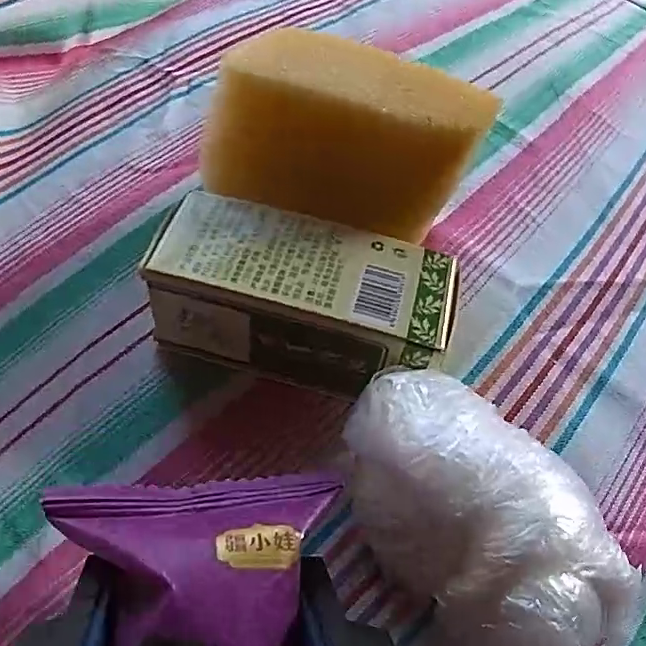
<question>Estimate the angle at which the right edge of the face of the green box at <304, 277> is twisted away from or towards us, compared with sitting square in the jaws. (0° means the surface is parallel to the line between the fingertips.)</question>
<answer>towards us by 4 degrees</answer>
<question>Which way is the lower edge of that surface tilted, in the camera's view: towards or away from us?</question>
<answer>towards us</answer>
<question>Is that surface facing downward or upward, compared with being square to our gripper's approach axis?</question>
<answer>upward</answer>
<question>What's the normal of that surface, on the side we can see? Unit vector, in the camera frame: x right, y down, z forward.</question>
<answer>x=0.11, y=-0.60, z=-0.79</answer>
